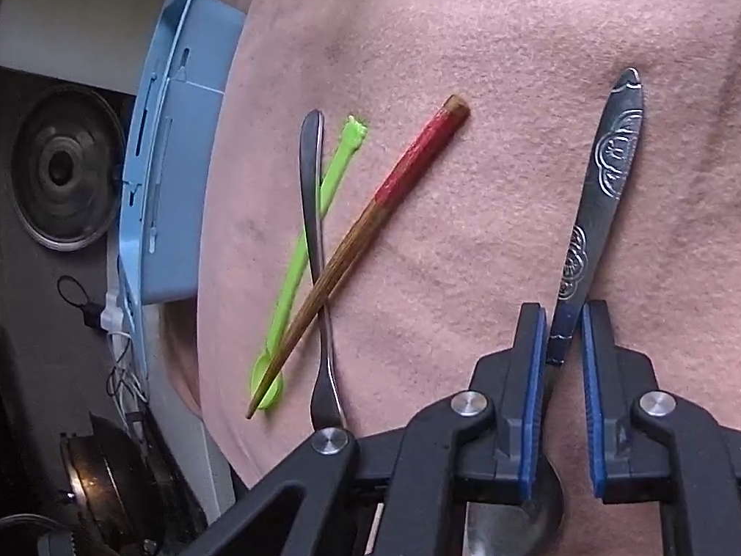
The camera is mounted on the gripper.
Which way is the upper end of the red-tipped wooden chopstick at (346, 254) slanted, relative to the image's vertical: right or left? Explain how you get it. Ends: upper (465, 101); lower (245, 416)
Result: Right.
